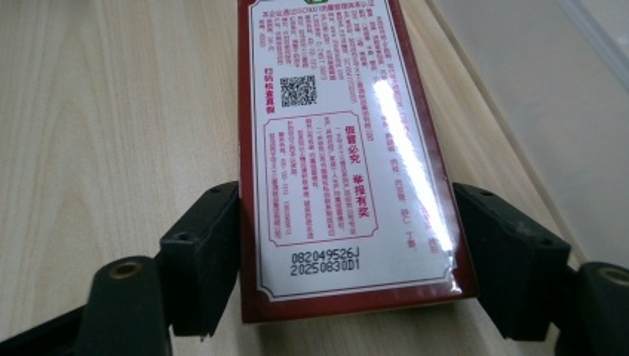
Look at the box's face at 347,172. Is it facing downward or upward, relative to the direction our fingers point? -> Up.
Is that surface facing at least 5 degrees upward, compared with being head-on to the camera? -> Yes.
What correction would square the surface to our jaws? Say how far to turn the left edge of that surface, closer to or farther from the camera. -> Turn it 3 degrees closer to the camera.
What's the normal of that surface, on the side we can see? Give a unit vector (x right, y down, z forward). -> [-0.04, -0.32, -0.95]
